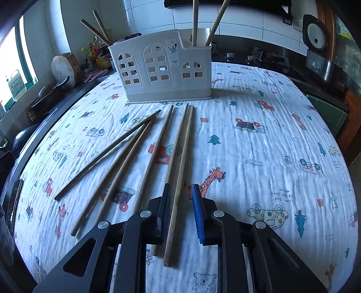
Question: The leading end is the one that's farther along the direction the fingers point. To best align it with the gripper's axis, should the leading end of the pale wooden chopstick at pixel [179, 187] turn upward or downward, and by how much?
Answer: Turn it 37 degrees downward.

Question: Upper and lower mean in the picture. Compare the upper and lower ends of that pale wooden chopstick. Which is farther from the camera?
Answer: The upper end.

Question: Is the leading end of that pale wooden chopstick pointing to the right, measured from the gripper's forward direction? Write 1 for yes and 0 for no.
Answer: 1

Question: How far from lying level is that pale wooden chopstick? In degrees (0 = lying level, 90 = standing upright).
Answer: 0 degrees.

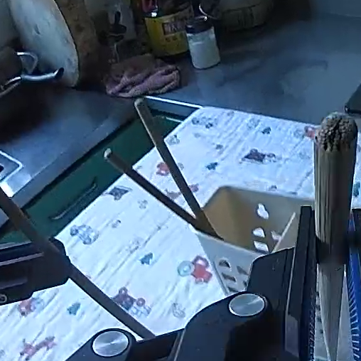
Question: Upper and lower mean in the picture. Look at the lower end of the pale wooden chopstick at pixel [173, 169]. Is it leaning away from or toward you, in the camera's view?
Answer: Away from me.

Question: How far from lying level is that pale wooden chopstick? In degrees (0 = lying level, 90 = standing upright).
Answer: 77 degrees.

